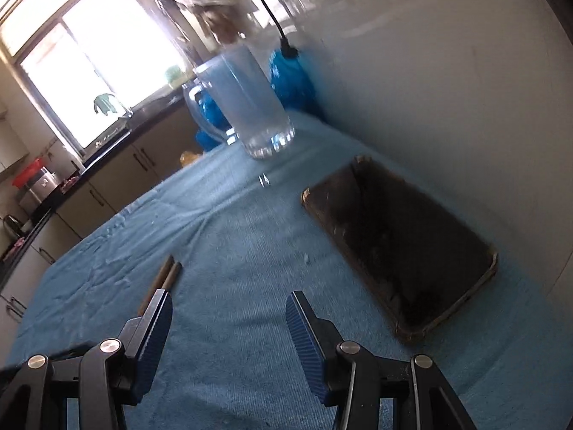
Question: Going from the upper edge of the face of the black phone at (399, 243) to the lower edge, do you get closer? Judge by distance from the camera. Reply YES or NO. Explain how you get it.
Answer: Normal (right, down, forward): (-0.41, -0.68, -0.61)
Result: YES

